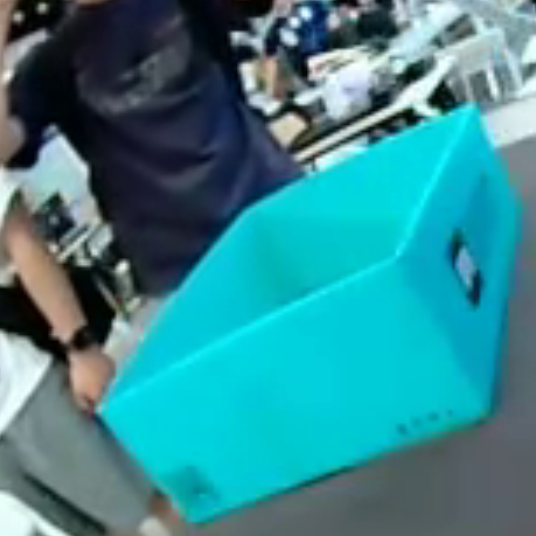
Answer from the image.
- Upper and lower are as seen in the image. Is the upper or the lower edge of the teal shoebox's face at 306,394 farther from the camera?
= Lower.
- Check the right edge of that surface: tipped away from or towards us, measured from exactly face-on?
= Towards.
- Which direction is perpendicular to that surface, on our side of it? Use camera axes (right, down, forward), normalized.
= (-0.31, 0.48, -0.82)
